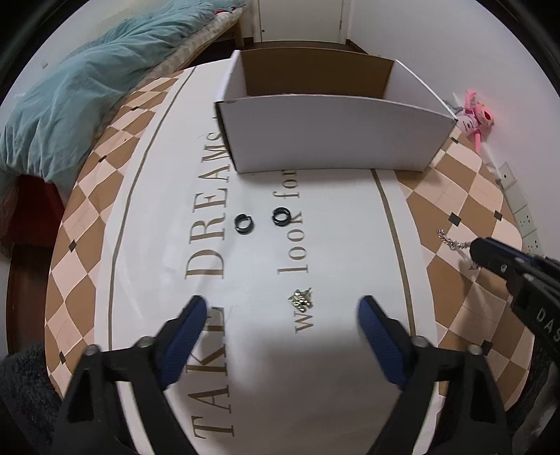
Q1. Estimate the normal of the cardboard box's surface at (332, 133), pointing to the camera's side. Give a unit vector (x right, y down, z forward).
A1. (0.07, 0.91, -0.42)

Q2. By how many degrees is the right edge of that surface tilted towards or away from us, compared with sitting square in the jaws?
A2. 4° away from us

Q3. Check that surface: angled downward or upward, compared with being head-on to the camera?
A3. downward

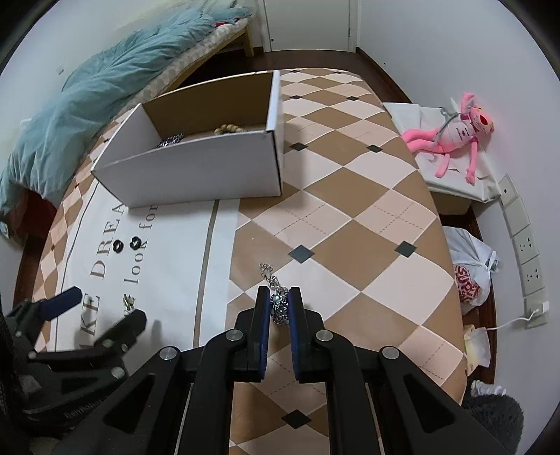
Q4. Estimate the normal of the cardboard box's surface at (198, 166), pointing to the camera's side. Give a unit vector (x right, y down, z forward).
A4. (-0.02, 0.89, -0.46)

